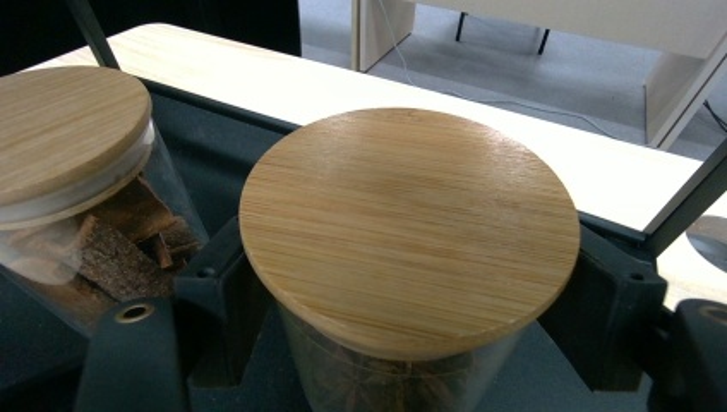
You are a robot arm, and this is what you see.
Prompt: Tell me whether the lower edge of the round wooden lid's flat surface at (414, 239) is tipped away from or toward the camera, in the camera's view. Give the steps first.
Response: Normal (right, down, forward): x=0.00, y=-0.70, z=-0.72
Result: toward

